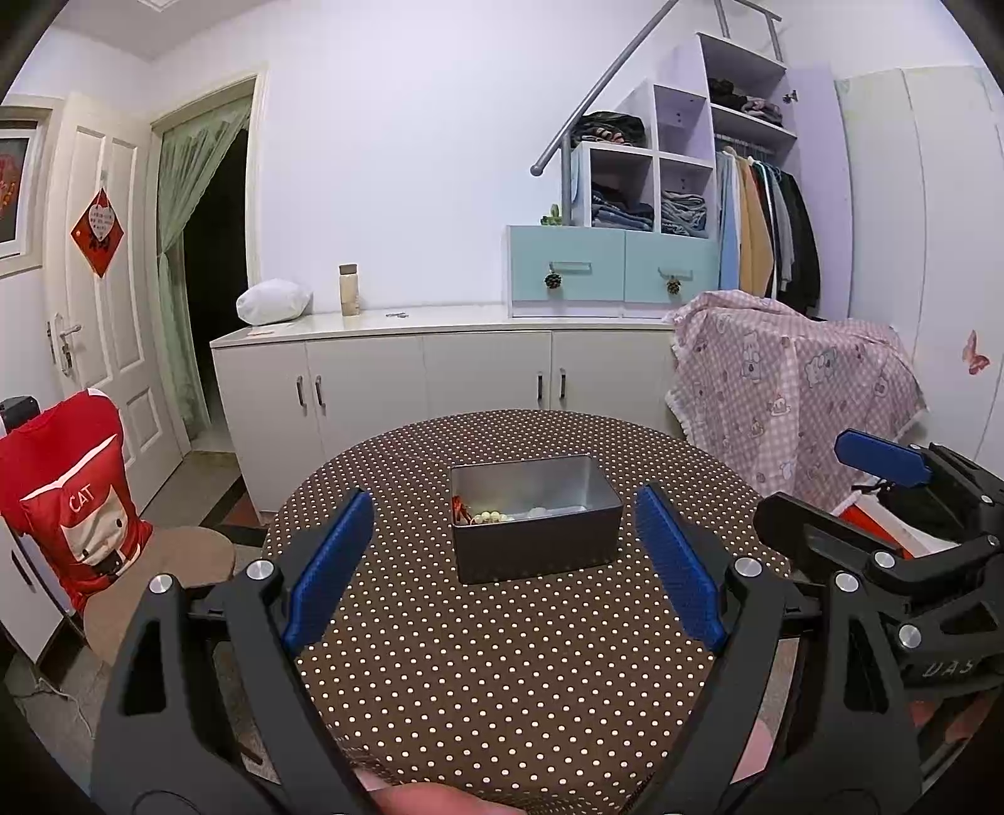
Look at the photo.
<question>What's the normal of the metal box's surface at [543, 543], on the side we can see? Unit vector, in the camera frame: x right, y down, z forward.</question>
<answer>x=0.15, y=0.37, z=-0.92</answer>
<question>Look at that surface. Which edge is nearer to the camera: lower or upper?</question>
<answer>Upper</answer>
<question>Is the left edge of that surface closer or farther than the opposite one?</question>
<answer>Closer</answer>
